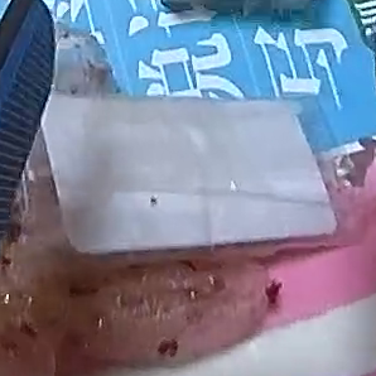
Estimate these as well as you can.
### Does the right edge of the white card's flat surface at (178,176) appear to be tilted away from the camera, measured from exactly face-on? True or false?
true

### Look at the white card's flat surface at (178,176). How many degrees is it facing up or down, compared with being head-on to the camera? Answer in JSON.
{"direction": "up", "degrees": 24}

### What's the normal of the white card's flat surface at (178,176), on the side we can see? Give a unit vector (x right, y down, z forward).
(0.45, -0.35, -0.82)

